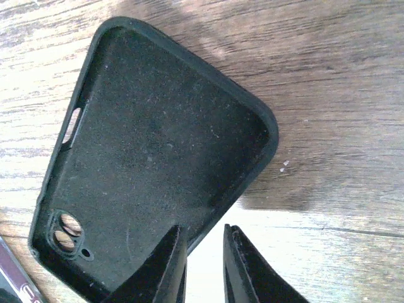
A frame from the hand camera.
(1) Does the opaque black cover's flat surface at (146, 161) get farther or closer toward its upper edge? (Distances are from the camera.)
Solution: closer
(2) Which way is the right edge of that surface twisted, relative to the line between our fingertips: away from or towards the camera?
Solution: towards the camera
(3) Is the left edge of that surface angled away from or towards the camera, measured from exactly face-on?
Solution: away from the camera
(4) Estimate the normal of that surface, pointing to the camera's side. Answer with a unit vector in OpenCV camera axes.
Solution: (-0.27, 0.37, -0.89)
